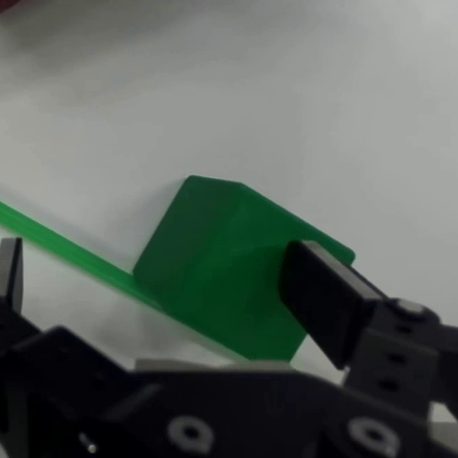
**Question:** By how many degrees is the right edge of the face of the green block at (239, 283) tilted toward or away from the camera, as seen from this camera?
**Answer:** 23° away

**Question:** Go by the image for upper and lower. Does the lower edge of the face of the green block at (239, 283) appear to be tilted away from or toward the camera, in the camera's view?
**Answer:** Away

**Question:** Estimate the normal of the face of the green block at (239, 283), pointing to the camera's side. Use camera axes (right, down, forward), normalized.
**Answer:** [0.35, 0.20, -0.91]

